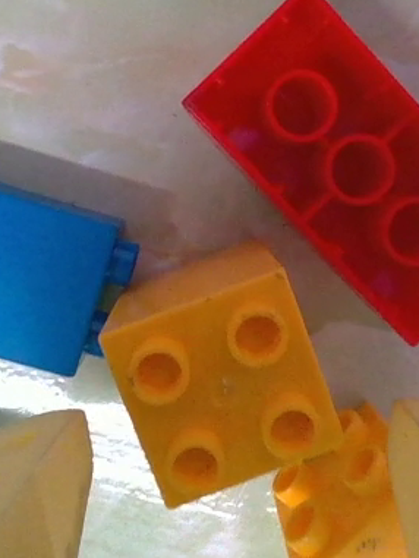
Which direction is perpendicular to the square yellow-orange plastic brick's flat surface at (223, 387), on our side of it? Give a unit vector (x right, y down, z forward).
(-0.05, 0.17, -0.98)
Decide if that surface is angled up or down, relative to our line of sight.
Down
